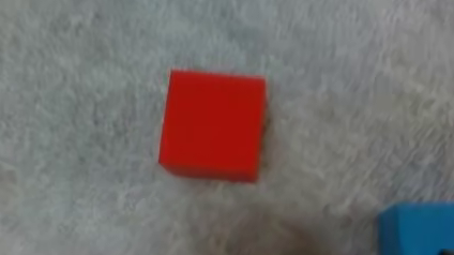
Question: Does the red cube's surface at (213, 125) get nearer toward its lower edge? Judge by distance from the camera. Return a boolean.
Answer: True

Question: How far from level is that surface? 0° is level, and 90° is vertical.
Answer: 1 degree

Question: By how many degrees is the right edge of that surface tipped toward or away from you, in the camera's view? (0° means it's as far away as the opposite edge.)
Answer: Toward by 2 degrees

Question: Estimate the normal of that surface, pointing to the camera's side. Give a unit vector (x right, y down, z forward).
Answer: x=-0.01, y=-0.17, z=-0.99

